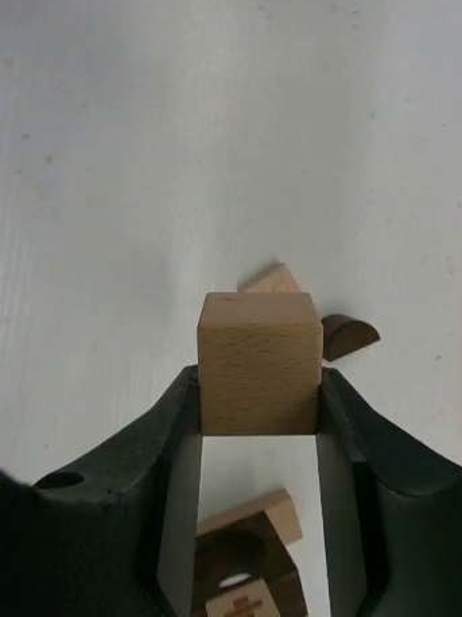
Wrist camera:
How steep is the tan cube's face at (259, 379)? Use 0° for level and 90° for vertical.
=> 16°.
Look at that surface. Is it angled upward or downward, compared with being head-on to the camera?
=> Down.
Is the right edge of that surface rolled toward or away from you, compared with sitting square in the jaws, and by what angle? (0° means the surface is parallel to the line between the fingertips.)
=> Away by 2°.
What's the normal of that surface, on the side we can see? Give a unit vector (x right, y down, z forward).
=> [-0.03, 0.26, -0.97]
